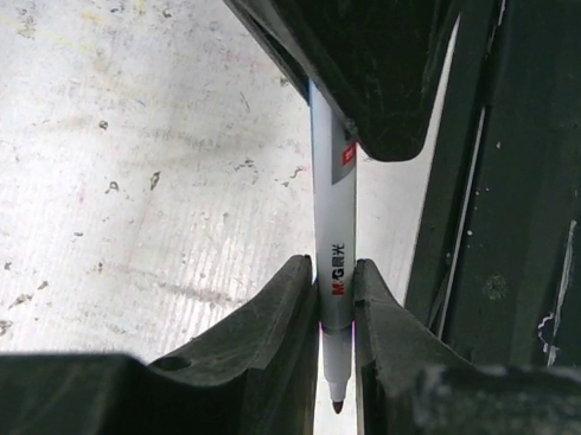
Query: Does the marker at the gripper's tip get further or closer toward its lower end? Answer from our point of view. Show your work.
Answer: Ends: lower column 338, row 413; upper column 331, row 80
Axis, upper to lower (right, down, forward): x=0.05, y=0.91, z=0.42
Result: further
